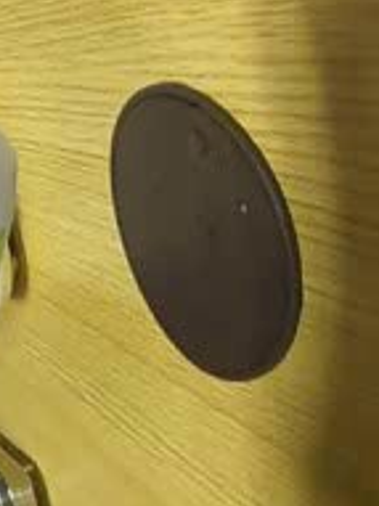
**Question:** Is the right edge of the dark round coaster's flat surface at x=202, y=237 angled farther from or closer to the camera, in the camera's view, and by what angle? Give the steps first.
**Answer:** Normal (right, down, forward): (-0.75, 0.32, -0.58)
Result: 51 degrees closer.

